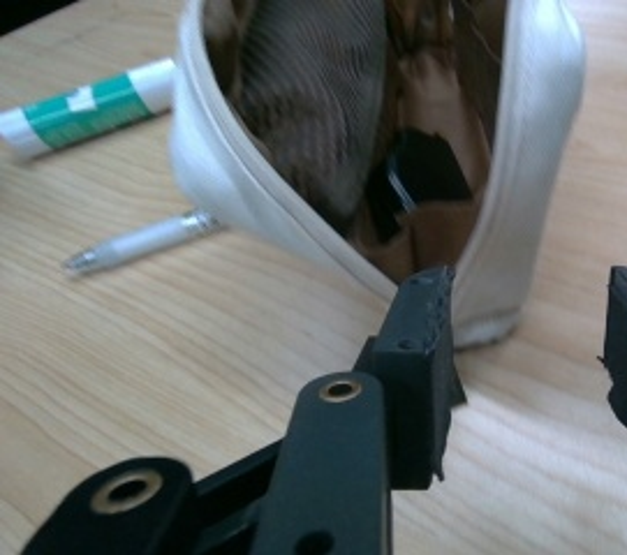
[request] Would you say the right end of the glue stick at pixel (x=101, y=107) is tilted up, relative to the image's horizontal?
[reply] yes
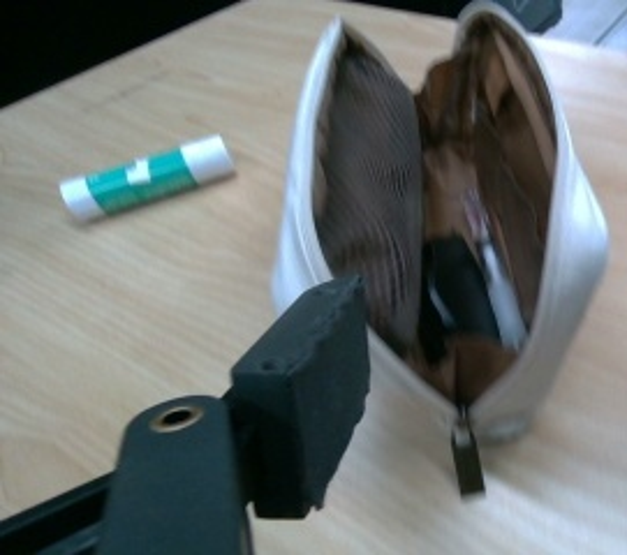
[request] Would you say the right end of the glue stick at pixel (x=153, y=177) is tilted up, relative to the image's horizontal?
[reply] yes
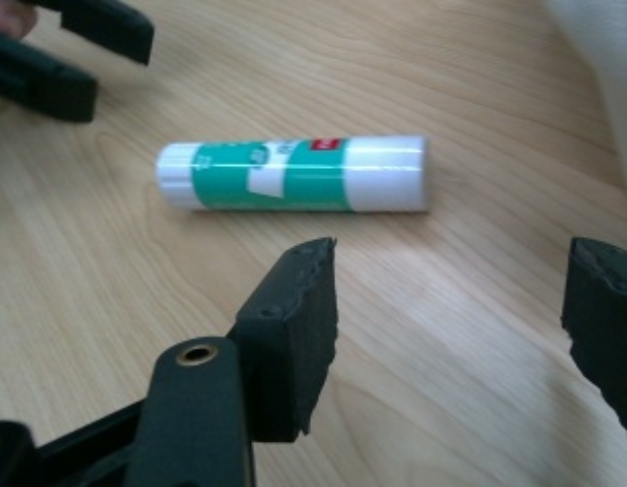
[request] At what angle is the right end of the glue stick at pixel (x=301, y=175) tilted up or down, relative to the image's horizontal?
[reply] 0°
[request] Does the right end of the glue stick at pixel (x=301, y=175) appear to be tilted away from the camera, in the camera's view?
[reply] no
